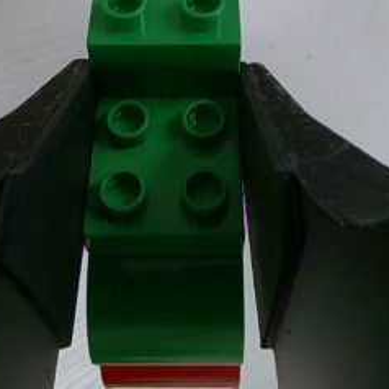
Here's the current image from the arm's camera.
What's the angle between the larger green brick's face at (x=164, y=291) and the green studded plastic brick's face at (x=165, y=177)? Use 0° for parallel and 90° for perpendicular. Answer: 30 deg
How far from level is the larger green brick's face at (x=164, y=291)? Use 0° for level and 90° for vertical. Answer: 36 deg
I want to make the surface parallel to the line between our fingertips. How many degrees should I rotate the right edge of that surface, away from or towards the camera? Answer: Turn it towards the camera by 1 deg
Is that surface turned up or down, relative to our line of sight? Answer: Down
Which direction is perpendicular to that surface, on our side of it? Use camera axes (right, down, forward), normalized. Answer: x=0.02, y=0.12, z=-0.99
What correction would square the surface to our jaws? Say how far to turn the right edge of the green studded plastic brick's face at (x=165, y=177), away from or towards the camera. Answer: Turn it towards the camera by 2 deg
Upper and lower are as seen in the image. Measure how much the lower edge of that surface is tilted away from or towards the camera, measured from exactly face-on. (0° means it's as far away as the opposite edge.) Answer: Towards by 25 deg
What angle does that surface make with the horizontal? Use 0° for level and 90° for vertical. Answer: 41 deg
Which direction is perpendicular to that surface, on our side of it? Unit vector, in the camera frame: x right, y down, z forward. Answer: x=0.03, y=-0.39, z=-0.92
